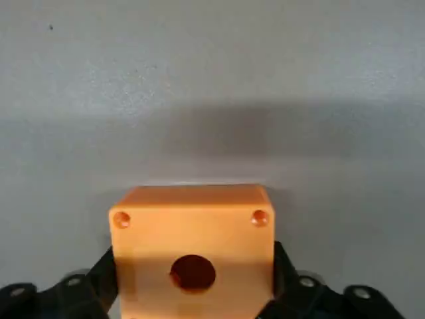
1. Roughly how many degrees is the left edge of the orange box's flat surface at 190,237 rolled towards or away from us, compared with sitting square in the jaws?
1° away
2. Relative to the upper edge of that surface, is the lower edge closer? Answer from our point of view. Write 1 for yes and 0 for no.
0
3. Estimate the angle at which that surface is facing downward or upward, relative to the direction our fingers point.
2° down
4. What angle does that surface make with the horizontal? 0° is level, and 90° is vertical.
3°
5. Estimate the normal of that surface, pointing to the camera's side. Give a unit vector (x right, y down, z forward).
(-0.04, 0.15, -0.99)
